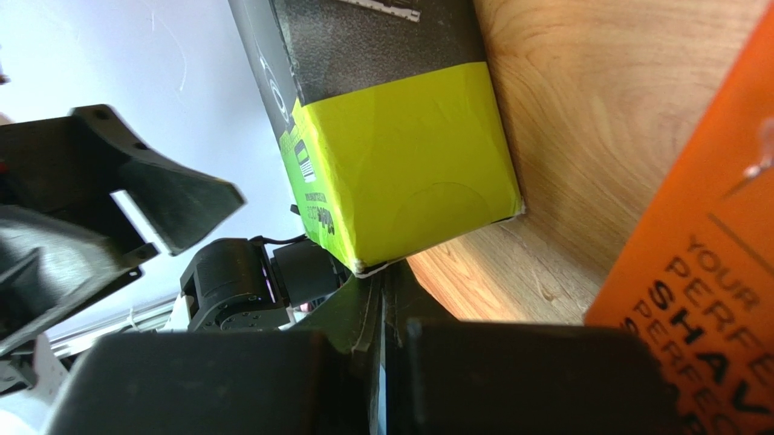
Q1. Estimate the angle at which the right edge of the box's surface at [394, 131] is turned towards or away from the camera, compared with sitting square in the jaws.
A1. 10° away

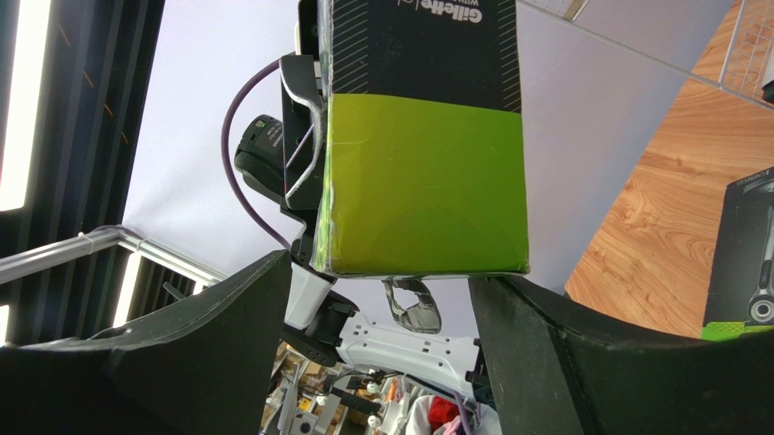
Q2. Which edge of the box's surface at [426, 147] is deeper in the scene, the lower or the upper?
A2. upper

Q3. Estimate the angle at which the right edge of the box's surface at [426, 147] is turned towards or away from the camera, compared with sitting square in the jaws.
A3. 13° away

